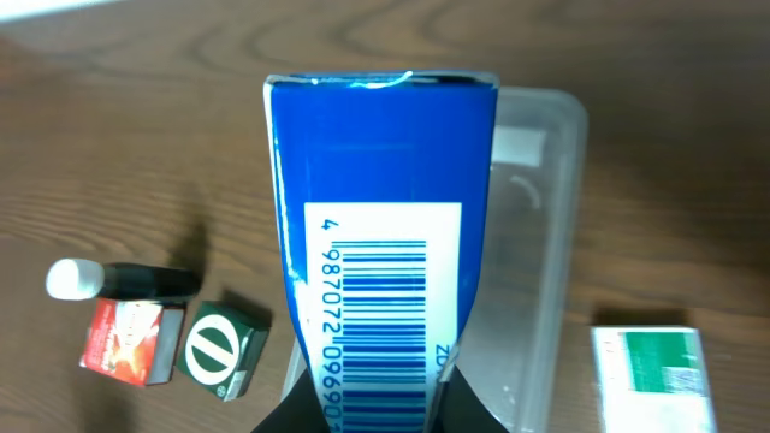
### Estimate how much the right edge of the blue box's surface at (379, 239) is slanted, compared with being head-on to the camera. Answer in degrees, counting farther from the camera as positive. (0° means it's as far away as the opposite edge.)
-1

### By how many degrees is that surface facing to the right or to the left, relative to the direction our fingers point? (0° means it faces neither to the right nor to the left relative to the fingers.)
Left by 1°.

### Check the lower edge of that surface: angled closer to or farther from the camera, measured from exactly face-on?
Farther.

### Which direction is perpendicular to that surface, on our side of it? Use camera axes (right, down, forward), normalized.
[-0.01, 0.16, -0.99]

